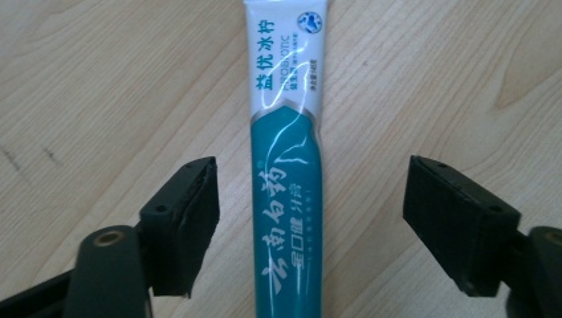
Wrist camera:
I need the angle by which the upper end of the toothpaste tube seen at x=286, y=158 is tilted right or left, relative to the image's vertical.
1° left

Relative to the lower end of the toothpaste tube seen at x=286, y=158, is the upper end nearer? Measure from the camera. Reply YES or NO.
NO

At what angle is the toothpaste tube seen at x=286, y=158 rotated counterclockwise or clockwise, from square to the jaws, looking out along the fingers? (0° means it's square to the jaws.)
0°

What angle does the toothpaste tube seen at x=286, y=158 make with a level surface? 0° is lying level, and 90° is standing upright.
5°

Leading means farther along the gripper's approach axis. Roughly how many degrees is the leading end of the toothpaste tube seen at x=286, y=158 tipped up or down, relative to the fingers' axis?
63° up

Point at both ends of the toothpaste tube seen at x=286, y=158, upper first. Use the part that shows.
x=284, y=0 and x=287, y=317

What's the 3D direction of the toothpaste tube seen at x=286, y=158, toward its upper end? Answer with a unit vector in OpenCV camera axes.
[-0.01, -0.99, 0.16]

